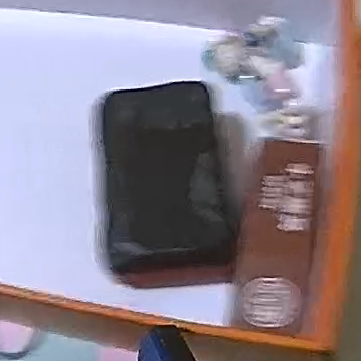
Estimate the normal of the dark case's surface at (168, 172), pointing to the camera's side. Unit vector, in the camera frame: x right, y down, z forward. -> (0.05, -0.42, -0.91)
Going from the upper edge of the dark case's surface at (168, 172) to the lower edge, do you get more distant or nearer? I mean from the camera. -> nearer
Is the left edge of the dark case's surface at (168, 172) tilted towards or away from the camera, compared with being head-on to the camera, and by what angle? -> 2° towards the camera
